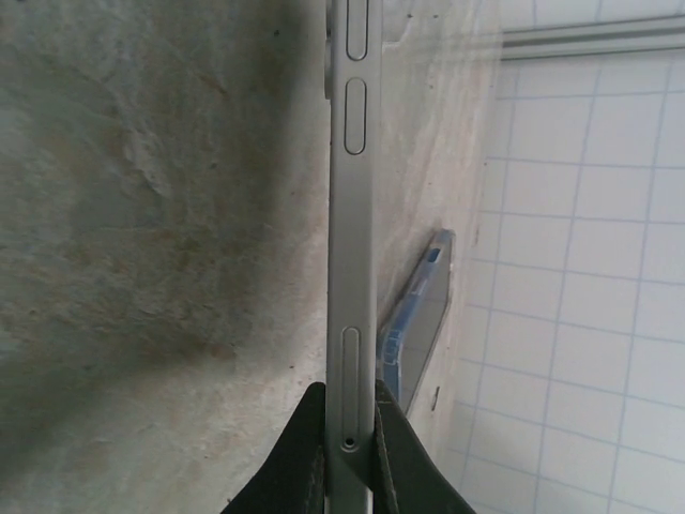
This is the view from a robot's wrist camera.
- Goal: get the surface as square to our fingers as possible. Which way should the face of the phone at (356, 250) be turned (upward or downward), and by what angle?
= Turn it down by 28°
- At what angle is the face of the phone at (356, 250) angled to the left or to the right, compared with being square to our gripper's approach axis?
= Right by 9°
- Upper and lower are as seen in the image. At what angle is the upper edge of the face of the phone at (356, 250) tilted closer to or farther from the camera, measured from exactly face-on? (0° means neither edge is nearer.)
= Farther by 1°
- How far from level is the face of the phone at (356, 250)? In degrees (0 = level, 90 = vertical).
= 58°
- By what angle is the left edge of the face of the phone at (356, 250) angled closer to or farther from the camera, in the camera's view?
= Closer by 9°
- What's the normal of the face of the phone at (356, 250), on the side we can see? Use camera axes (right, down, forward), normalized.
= x=0.13, y=-0.01, z=-0.99
